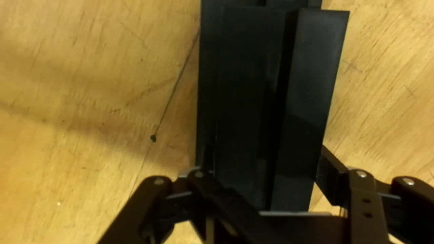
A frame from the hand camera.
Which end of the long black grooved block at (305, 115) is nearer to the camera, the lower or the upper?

the upper end

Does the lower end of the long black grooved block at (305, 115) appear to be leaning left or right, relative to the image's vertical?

left

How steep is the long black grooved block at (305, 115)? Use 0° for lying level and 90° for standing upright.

3°

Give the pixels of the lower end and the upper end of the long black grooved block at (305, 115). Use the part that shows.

(290, 214) and (321, 8)

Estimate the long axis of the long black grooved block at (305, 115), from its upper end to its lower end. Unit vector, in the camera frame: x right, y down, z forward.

(-0.03, 0.94, 0.33)

